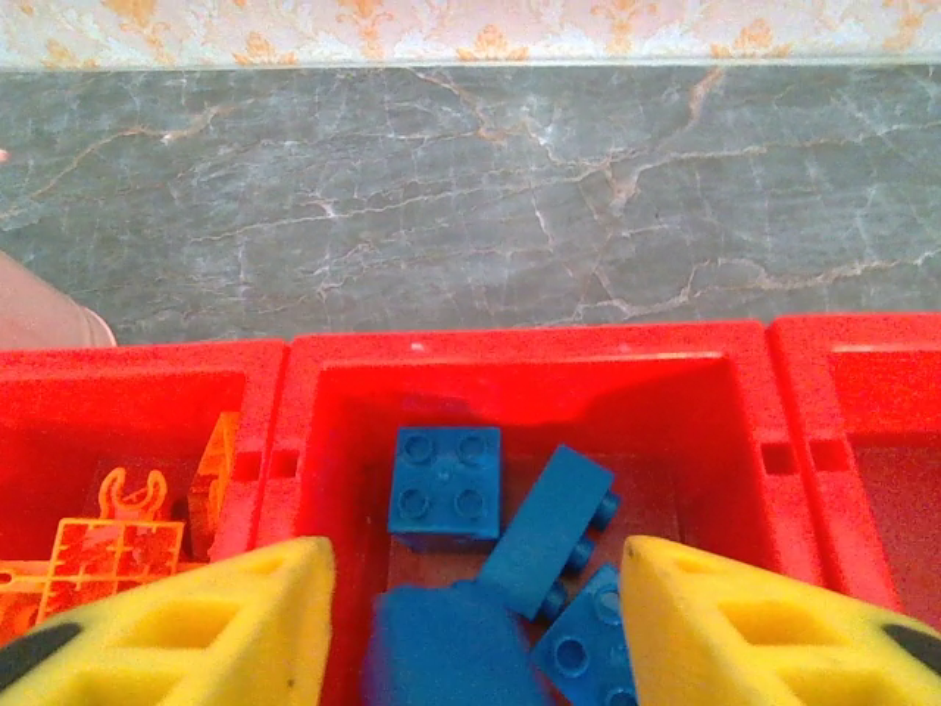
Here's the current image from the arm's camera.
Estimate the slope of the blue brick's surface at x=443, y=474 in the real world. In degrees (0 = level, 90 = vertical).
5 deg
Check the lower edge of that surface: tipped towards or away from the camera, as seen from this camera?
Towards
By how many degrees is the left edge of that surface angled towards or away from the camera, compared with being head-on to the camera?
5 deg away
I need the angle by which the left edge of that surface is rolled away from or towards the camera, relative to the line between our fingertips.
2 deg away
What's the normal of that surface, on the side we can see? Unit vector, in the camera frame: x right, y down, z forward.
(-0.04, -0.41, -0.91)
